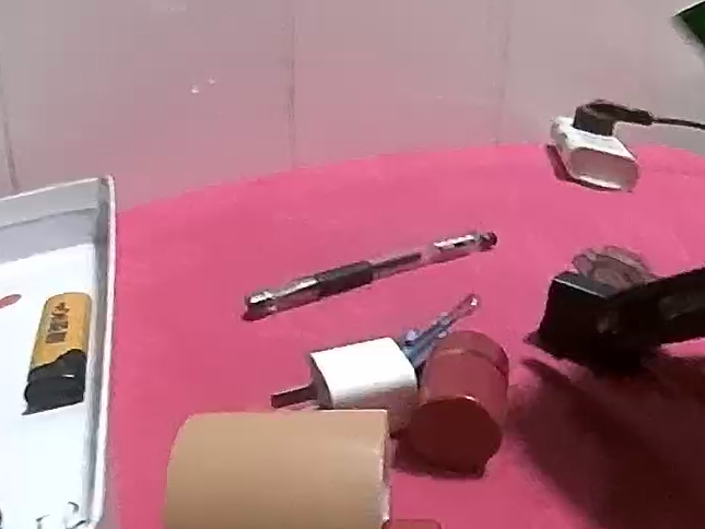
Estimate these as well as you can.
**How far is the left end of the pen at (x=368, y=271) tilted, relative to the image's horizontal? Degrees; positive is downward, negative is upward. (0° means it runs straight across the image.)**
16

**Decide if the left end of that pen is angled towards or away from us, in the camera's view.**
towards us

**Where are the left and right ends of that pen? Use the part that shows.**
(x=242, y=312) and (x=496, y=238)

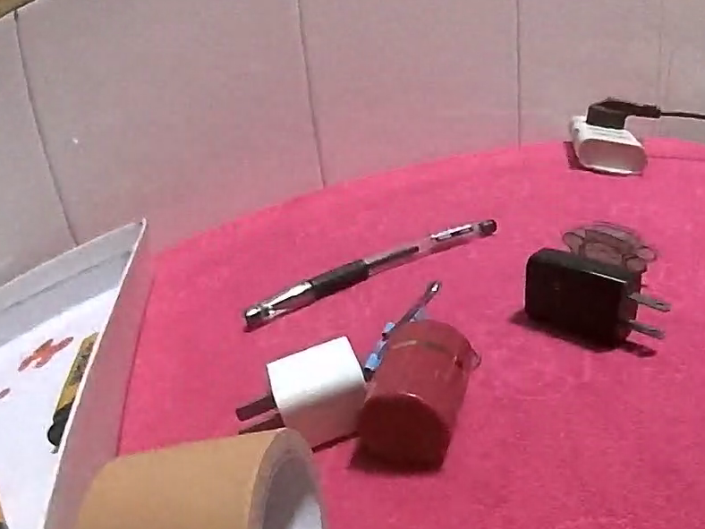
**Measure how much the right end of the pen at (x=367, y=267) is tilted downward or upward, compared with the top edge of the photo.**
upward by 21°

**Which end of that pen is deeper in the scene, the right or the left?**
the right end

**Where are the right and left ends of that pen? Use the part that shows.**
(x=496, y=223) and (x=243, y=323)

